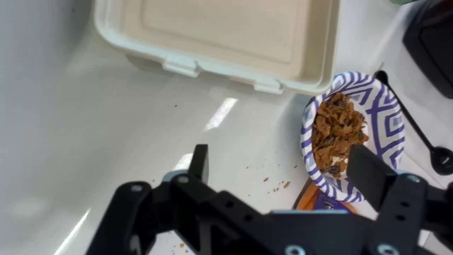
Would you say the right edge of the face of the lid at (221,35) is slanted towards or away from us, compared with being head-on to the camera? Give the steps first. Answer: Normal (right, down, forward): [0.33, 0.04, -0.94]
Result: away
